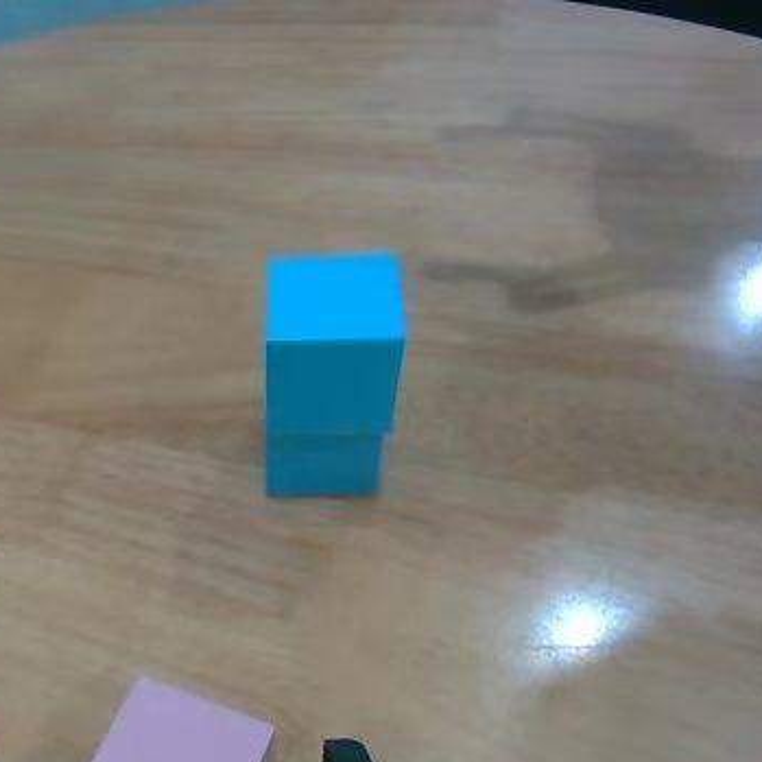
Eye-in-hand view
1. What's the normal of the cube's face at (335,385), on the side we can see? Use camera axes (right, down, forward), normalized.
(0.06, 0.73, -0.68)
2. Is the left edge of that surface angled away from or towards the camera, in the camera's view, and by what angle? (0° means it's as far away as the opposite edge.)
2 degrees towards the camera
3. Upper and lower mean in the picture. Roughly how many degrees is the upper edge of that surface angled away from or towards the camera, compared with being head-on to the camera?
47 degrees towards the camera
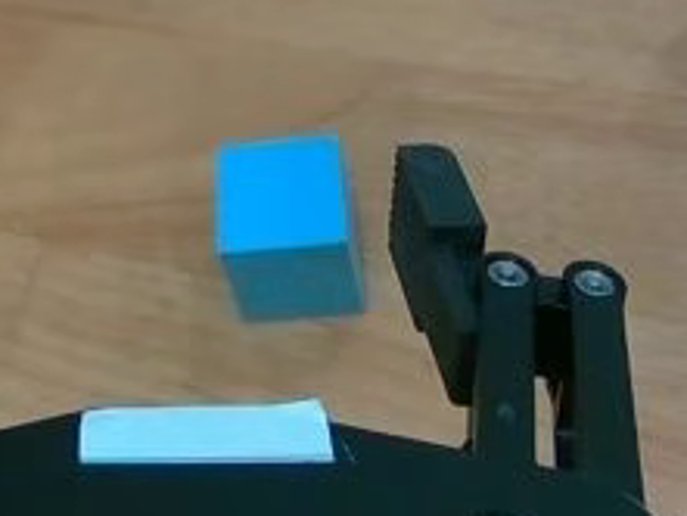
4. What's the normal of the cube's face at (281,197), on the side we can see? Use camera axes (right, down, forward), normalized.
(-0.13, -0.52, -0.85)
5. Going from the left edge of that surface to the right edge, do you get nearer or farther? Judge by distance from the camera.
nearer
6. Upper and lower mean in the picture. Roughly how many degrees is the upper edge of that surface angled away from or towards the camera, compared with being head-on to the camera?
34 degrees away from the camera
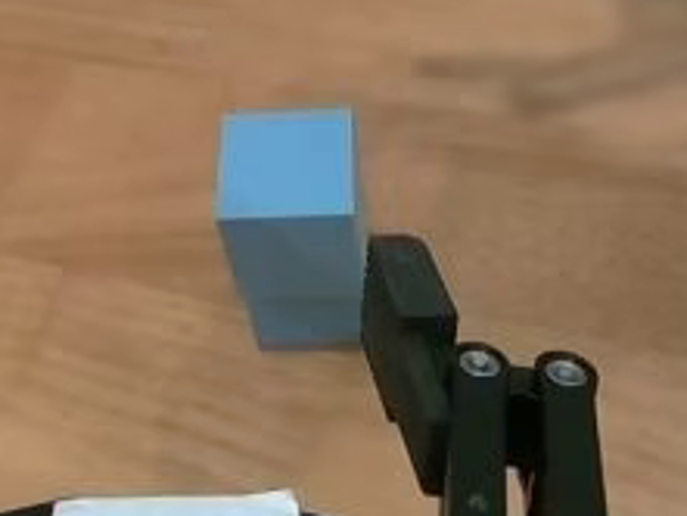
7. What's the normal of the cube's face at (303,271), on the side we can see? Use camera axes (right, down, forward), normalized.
(0.01, 0.87, -0.50)
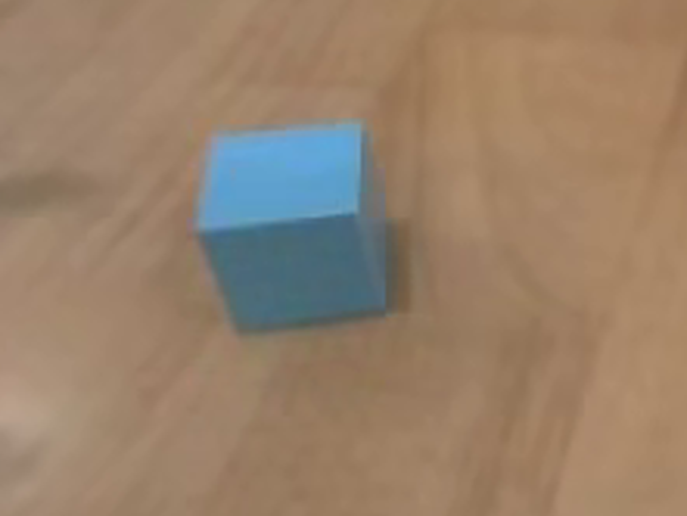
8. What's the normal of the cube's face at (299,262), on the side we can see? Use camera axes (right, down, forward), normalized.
(-0.03, 0.69, -0.73)
